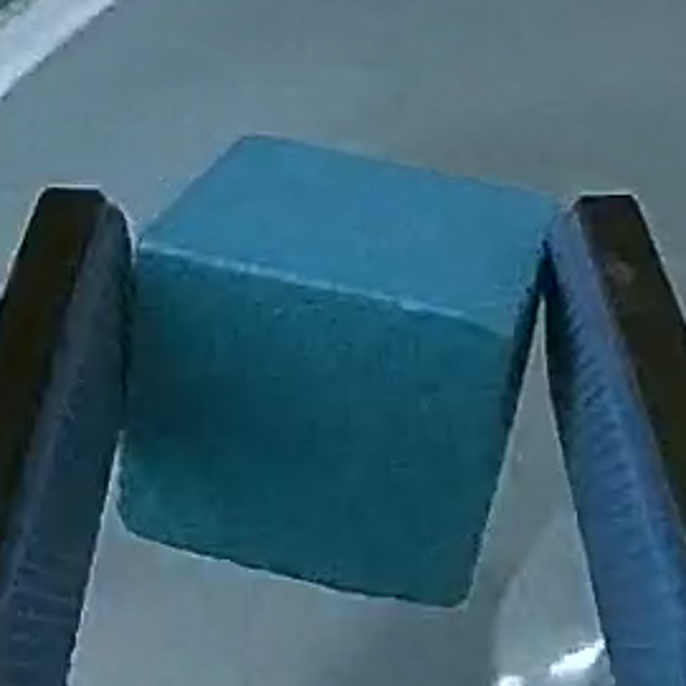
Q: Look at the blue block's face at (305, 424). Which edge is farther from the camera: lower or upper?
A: Lower.
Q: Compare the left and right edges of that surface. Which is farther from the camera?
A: Left.
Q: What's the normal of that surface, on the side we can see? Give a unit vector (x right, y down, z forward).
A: [-0.23, 0.47, -0.85]
